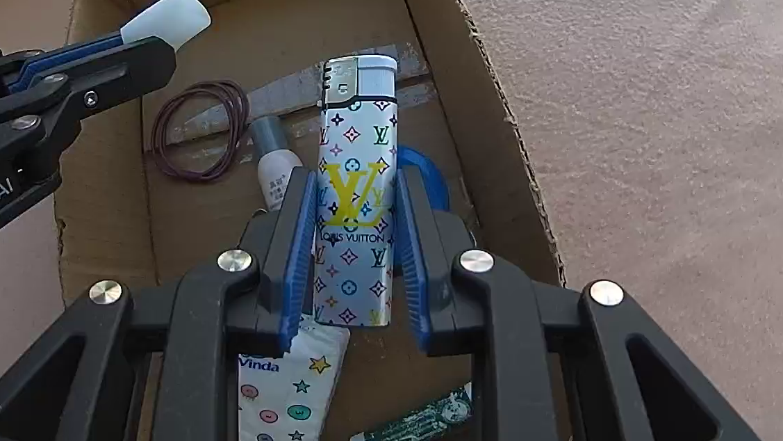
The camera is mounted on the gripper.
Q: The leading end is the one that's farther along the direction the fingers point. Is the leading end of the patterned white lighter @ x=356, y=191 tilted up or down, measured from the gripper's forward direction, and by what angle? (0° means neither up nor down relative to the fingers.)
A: 57 degrees up
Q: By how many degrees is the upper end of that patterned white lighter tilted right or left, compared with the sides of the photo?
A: 2 degrees right
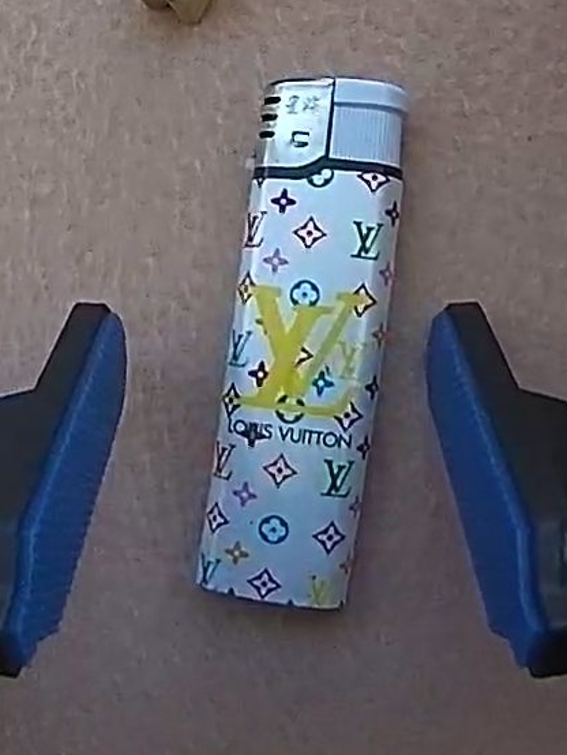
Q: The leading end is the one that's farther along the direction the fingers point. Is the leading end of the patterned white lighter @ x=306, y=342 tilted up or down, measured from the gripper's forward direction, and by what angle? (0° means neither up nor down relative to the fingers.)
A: 59 degrees up
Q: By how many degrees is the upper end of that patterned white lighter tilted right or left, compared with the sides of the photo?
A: 8 degrees right
